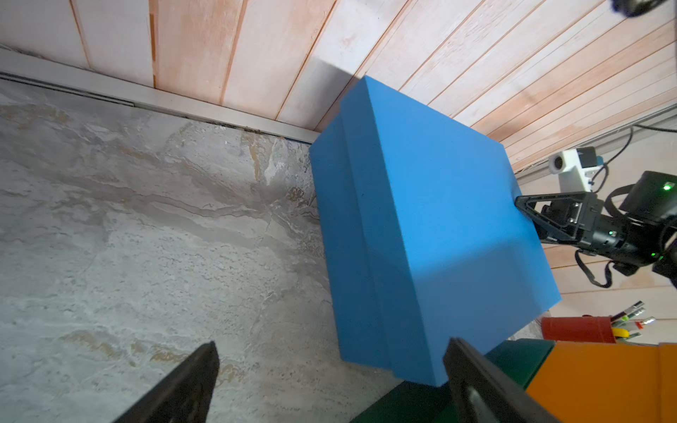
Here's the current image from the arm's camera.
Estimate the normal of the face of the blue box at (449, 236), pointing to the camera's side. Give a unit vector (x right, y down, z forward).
(0.56, -0.31, -0.77)
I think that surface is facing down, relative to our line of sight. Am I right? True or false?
false
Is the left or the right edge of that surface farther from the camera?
right
